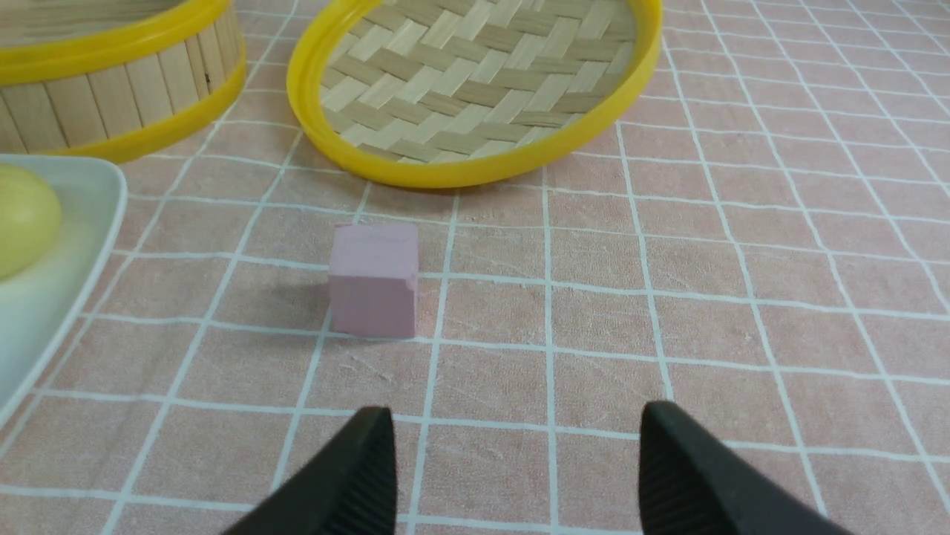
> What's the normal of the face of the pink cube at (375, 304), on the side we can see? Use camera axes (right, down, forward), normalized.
x=-0.04, y=0.67, z=-0.74
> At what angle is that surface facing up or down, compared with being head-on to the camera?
down by 46 degrees
